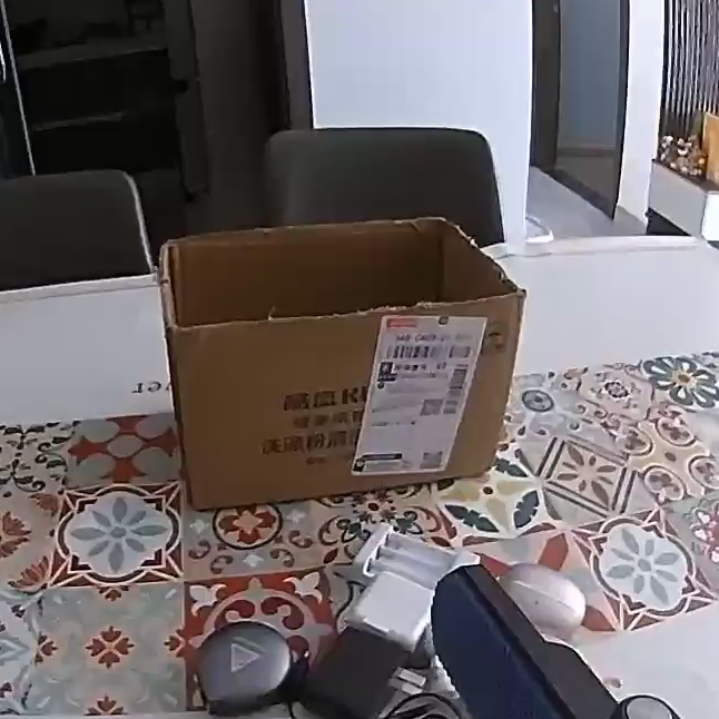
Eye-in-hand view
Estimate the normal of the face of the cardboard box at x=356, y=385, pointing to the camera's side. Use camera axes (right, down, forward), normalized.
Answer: (0.25, 0.53, -0.81)
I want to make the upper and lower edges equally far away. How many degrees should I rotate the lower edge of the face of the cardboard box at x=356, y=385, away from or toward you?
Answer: Turn it toward me by 35 degrees
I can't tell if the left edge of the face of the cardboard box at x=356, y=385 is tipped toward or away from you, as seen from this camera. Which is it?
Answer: Toward
